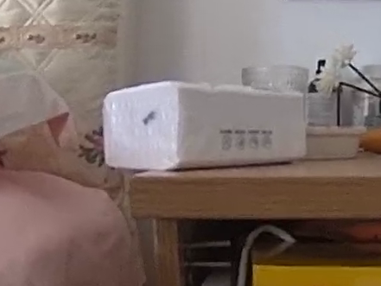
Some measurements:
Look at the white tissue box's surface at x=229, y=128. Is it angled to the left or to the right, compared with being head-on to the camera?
Right
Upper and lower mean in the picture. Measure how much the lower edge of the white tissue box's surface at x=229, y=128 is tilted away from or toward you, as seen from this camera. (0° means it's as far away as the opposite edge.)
2 degrees toward
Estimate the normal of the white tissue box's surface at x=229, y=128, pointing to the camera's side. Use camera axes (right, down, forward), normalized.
(0.66, -0.02, -0.75)
